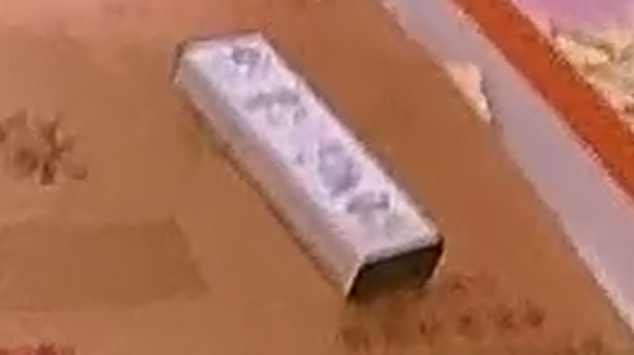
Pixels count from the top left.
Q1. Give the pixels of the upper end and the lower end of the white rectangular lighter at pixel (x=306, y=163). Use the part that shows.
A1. (x=196, y=36) and (x=412, y=293)

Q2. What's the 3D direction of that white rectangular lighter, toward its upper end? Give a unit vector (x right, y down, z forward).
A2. [-0.55, -0.64, 0.53]

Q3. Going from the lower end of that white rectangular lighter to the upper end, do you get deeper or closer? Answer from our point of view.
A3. deeper

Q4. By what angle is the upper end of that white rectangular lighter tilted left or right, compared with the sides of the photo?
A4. 40 degrees left

